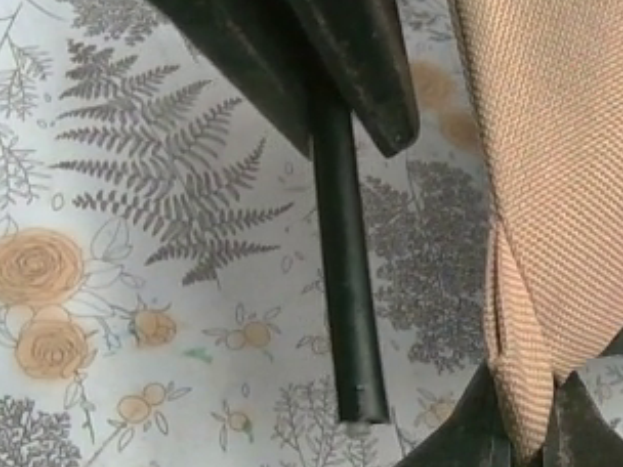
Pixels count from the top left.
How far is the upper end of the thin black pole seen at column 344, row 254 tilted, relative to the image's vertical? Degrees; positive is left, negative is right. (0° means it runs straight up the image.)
6
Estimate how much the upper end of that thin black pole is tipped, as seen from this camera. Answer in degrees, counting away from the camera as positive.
27
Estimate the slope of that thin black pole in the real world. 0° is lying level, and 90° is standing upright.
5 degrees
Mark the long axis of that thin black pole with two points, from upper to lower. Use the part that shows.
column 326, row 80 and column 361, row 426
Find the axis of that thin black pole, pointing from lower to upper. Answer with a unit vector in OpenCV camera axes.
x=-0.07, y=-0.89, z=0.46
